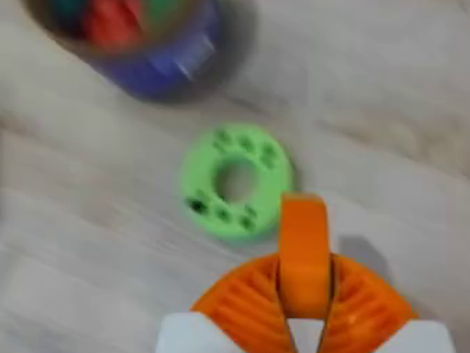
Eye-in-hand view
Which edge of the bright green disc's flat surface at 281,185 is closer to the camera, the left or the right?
The right edge.
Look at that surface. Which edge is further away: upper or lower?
The upper edge.
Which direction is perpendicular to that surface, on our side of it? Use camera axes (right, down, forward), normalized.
x=-0.25, y=-0.26, z=-0.93
